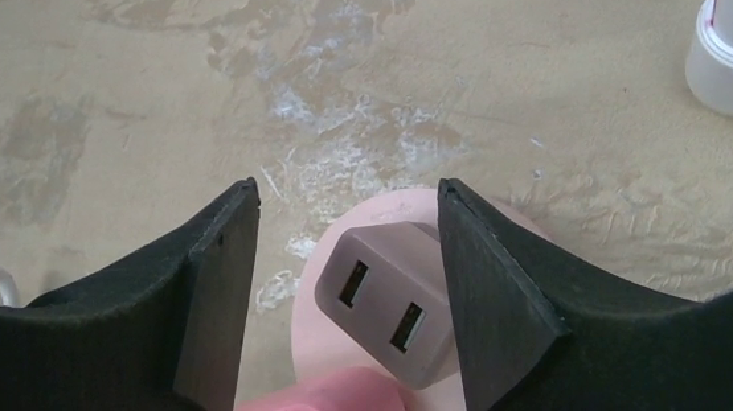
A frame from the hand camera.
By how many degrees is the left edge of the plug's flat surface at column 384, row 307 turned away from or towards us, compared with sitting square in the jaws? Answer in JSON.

{"direction": "away", "degrees": 30}

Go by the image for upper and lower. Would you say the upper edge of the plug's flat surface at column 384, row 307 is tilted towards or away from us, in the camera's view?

towards

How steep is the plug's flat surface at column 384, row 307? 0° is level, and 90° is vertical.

19°

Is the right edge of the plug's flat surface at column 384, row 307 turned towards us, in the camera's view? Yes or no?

yes

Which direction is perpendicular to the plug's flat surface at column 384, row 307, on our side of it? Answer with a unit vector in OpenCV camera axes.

x=-0.48, y=0.08, z=-0.87

